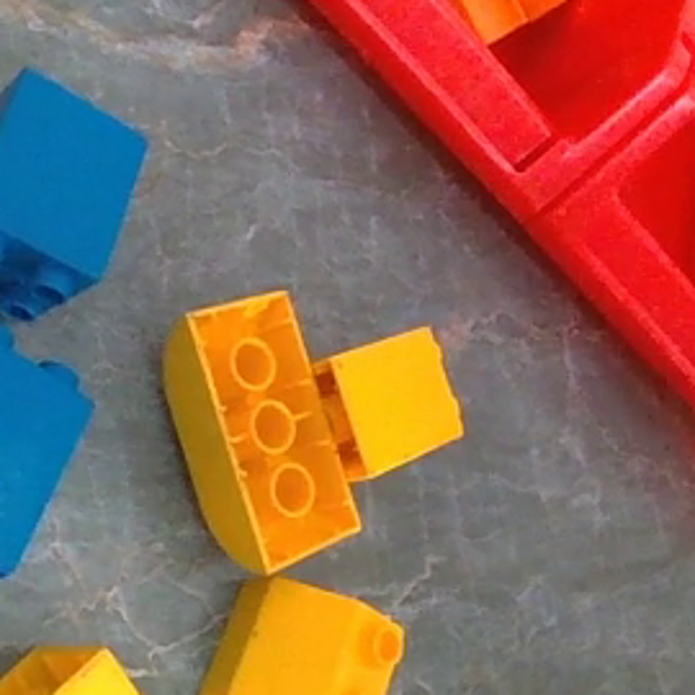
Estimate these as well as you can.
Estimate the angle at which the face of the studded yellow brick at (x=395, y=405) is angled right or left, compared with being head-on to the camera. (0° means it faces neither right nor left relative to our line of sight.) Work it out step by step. Normal (right, down, forward): [0.64, -0.22, -0.73]
Result: 43° right
